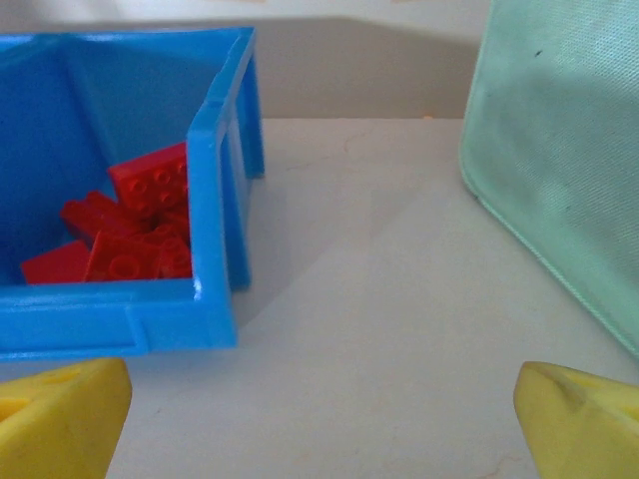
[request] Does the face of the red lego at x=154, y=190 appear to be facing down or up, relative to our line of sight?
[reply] down
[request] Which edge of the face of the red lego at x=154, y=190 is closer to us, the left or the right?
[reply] left
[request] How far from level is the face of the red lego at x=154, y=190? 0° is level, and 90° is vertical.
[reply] 86 degrees
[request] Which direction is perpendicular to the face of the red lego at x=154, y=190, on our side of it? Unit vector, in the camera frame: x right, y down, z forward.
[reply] x=0.65, y=0.41, z=-0.64
